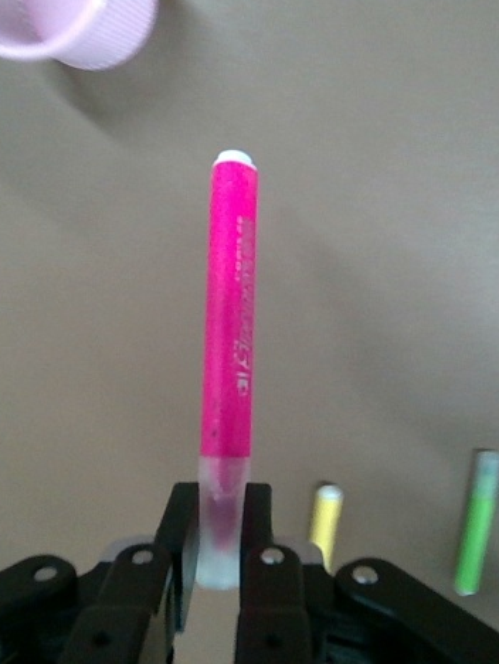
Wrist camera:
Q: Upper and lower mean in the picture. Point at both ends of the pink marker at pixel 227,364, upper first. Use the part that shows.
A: 238,150 and 216,588
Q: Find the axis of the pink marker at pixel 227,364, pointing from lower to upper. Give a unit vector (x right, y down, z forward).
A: x=0.04, y=-0.99, z=0.13
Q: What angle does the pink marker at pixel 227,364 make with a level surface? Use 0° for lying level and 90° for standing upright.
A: 28°.
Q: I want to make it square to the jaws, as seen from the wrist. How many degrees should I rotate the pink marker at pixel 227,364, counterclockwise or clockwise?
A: Turn it CCW by 4°.
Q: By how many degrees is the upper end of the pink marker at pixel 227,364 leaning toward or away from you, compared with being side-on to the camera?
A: Away by 4°.
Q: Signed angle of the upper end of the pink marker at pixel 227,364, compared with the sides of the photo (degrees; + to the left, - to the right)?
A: -3
